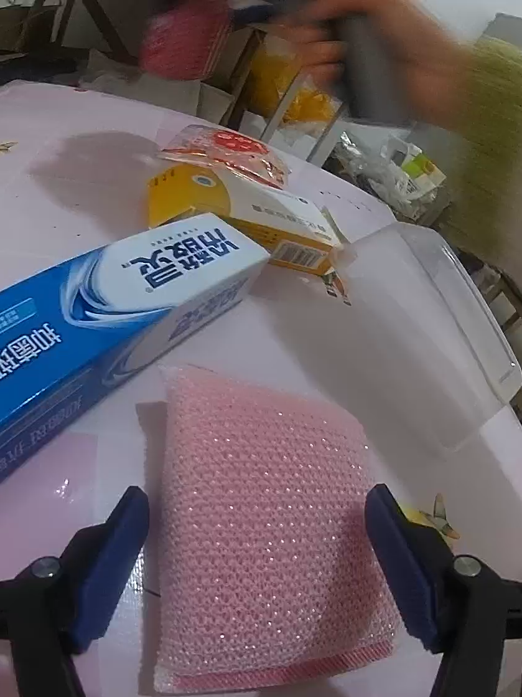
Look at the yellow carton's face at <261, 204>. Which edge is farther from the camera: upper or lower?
Upper

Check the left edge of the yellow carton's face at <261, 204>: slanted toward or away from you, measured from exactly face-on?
Toward

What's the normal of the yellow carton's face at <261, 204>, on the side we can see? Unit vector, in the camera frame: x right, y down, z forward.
x=0.44, y=-0.60, z=-0.67

